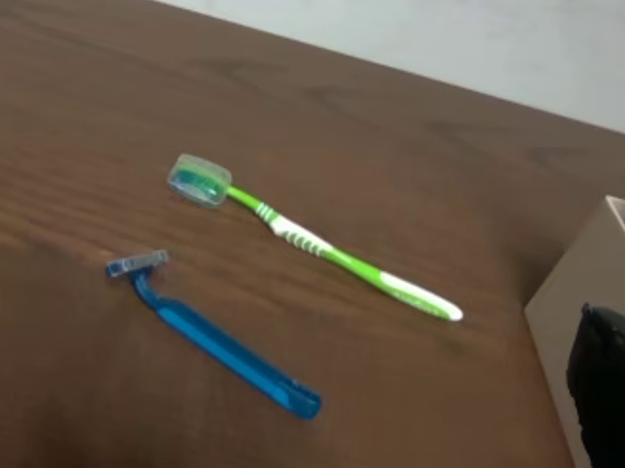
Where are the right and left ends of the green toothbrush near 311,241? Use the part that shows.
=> 459,323 and 175,164
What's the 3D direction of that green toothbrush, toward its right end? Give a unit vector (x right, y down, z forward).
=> [0.87, 0.48, -0.11]
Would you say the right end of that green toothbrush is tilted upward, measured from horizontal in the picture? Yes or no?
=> No.
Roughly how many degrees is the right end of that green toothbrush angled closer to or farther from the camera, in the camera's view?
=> Closer by 6 deg.
